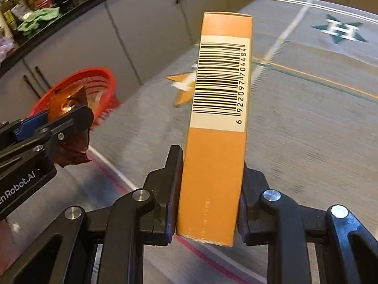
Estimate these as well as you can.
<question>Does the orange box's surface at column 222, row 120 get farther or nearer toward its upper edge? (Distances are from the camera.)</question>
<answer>farther</answer>
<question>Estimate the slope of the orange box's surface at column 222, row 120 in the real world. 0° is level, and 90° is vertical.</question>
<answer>30°</answer>
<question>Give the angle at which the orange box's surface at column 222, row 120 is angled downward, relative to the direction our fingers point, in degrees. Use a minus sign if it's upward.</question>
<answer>-31</answer>
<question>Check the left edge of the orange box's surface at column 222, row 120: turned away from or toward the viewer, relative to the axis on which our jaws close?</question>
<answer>away</answer>
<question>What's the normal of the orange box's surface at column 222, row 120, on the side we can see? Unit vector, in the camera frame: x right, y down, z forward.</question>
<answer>x=-0.20, y=-0.07, z=-0.98</answer>
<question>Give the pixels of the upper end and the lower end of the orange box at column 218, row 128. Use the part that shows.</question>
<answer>column 228, row 12 and column 205, row 243</answer>
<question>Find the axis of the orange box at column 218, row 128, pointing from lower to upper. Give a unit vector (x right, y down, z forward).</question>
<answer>x=0.12, y=-0.99, z=0.04</answer>
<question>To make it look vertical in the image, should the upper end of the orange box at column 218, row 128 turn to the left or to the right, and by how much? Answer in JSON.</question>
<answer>{"turn": "left", "degrees": 6}</answer>
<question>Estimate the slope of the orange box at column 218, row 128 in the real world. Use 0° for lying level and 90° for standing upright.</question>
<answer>30°</answer>
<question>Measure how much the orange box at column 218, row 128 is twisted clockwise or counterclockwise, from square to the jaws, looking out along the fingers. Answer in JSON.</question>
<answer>{"direction": "CW", "degrees": 7}</answer>
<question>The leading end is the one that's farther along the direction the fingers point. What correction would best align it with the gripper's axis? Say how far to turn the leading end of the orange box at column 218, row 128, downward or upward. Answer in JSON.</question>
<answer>{"turn": "down", "degrees": 60}</answer>
